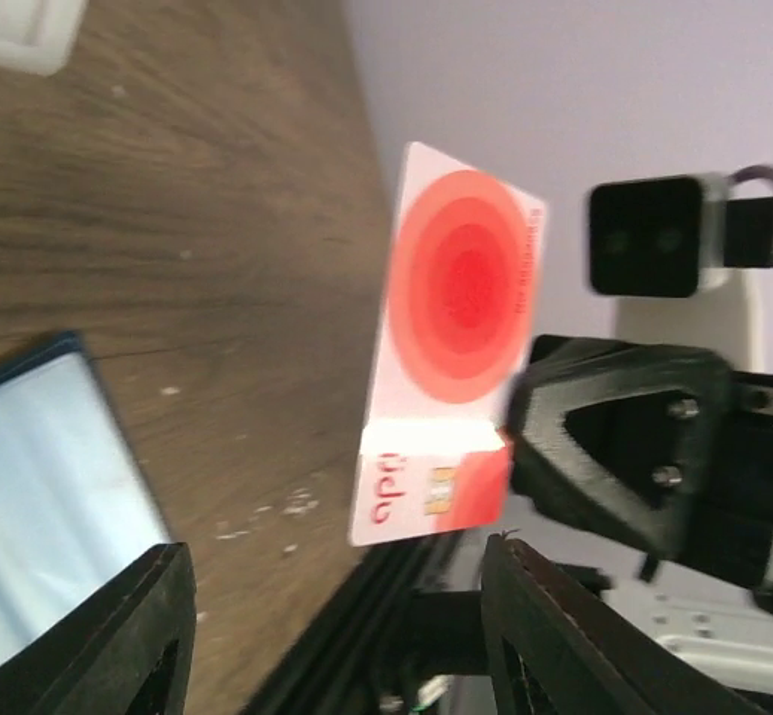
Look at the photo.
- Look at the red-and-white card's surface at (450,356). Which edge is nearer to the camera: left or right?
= Left.
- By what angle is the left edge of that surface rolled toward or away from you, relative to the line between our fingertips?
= Toward by 37 deg.
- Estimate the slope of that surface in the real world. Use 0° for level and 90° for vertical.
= 35 deg.
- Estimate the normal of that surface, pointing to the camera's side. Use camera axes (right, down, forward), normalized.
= [0.67, 0.13, -0.73]
